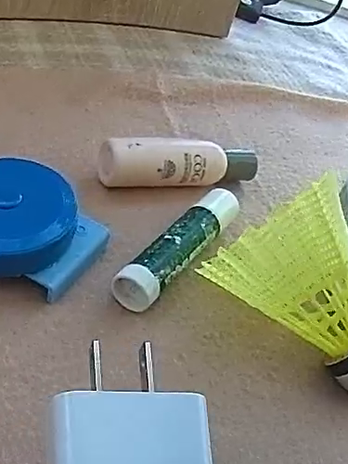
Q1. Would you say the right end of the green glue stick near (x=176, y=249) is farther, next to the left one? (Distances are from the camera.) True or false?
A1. true

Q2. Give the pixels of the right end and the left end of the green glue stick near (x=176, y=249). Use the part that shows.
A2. (x=233, y=194) and (x=119, y=305)

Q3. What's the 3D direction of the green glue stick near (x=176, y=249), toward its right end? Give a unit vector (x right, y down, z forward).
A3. x=0.52, y=-0.50, z=0.69

